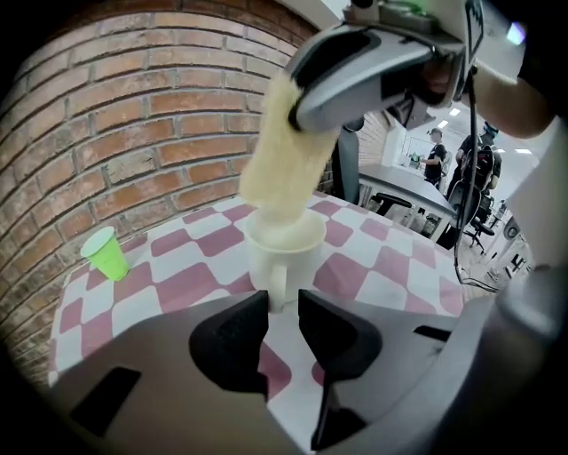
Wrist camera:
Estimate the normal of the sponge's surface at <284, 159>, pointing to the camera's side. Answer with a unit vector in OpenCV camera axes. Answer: x=0.51, y=0.61, z=-0.61
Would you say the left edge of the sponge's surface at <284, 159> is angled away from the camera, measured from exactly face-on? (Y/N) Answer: N
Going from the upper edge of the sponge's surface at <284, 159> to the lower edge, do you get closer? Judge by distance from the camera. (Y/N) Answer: N
